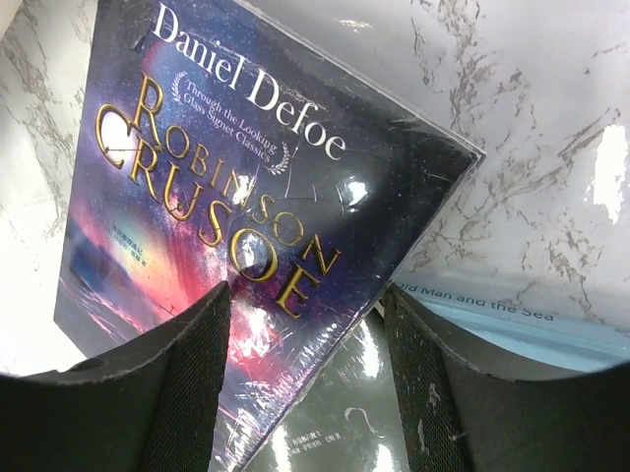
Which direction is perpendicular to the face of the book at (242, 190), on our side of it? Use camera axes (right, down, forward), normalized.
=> [-0.46, 0.28, -0.84]
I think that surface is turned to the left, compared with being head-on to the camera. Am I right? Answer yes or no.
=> yes
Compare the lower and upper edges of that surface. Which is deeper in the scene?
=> the lower edge
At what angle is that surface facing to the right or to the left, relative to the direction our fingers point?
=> 32 deg to the left
